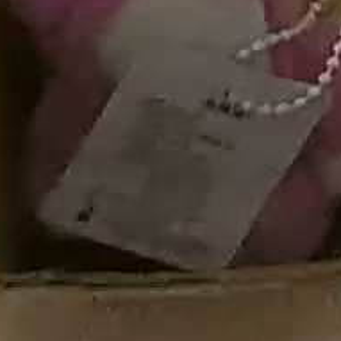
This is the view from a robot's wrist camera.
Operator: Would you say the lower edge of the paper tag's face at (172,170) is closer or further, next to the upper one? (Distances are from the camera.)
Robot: further
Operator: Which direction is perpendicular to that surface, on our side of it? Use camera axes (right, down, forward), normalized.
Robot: (0.03, 0.50, -0.87)
